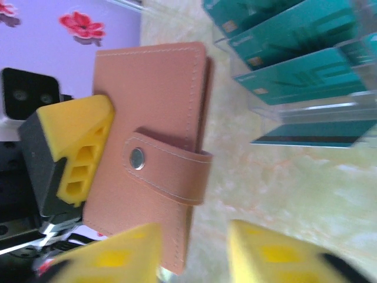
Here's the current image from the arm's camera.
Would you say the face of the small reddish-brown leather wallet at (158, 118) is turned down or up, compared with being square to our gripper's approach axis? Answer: up
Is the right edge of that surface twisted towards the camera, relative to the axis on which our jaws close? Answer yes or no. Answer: yes
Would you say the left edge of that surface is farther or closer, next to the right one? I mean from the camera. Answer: farther
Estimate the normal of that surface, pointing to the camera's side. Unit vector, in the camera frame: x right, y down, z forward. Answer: (-0.56, 0.03, -0.83)
